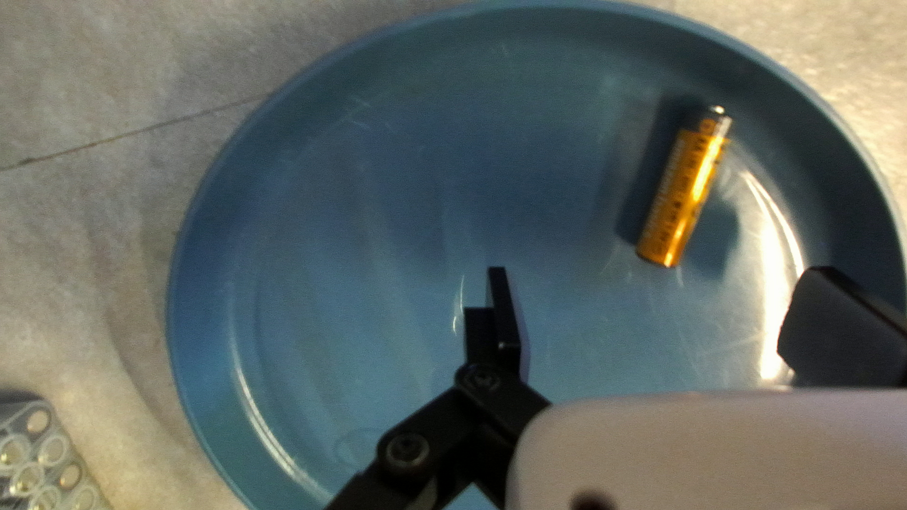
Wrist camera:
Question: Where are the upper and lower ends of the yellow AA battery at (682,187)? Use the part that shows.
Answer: (711,104) and (655,263)

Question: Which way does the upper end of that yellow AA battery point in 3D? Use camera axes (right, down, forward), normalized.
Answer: [0.15, -0.91, -0.40]

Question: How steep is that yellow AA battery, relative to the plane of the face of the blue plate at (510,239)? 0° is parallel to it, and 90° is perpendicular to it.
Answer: 1 degree

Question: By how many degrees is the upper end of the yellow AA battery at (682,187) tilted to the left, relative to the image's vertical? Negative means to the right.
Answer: -19

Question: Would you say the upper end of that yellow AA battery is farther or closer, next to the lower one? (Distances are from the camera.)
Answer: closer

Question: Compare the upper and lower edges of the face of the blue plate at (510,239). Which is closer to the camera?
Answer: upper

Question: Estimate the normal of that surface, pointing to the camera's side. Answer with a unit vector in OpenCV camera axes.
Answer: [-0.08, 0.37, -0.93]

